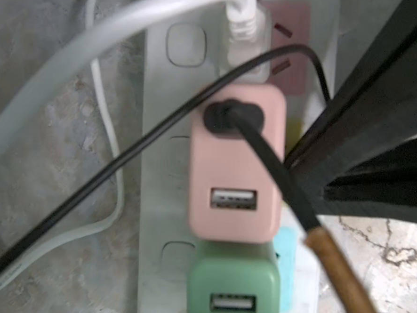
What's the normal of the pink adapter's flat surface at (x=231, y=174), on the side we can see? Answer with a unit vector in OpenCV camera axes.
[-0.13, 0.04, -0.99]

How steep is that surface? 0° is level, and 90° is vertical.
2°

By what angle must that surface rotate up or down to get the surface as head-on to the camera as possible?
turn it 5° up

